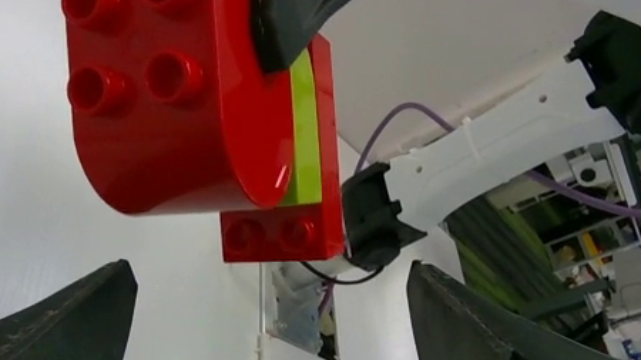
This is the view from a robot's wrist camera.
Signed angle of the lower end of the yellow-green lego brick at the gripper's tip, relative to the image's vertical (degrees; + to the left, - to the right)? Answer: -2
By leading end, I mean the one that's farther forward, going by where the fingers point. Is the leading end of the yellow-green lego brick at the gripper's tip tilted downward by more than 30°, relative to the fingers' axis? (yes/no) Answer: no
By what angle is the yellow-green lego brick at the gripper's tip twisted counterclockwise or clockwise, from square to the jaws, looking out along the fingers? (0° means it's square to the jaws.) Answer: 3° CCW
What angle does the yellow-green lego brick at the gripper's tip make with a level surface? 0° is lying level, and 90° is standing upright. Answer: 26°
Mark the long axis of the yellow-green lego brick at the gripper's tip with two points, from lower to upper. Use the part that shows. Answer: (308, 205) and (301, 50)
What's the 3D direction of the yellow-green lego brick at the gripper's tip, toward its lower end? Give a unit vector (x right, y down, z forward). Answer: (0.04, 0.99, 0.10)
